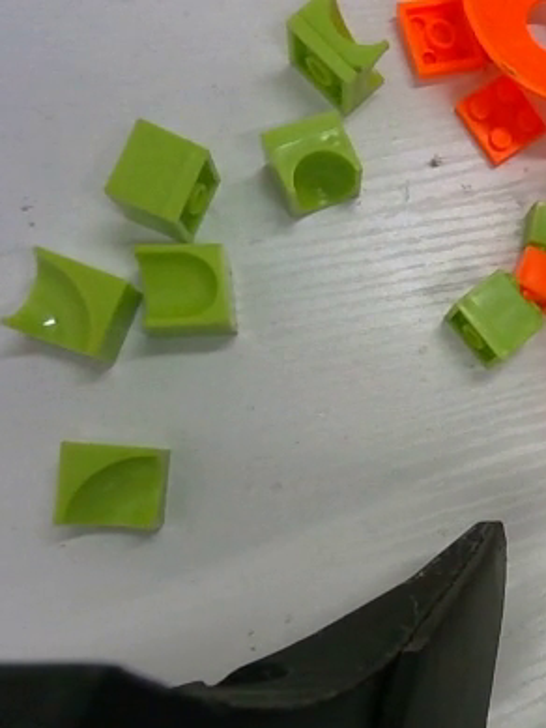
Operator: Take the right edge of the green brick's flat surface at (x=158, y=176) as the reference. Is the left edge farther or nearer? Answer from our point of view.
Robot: farther
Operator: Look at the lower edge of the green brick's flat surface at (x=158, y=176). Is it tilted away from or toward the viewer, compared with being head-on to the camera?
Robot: toward the viewer
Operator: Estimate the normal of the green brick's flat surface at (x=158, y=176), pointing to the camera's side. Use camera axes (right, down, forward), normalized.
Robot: [-0.08, -0.13, -0.99]
